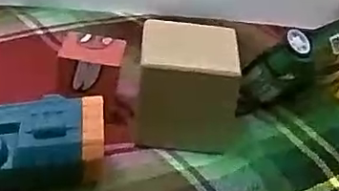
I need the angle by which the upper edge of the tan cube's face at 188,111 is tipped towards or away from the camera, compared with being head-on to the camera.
30 deg towards
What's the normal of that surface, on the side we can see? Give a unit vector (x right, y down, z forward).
[0.03, 0.48, -0.88]
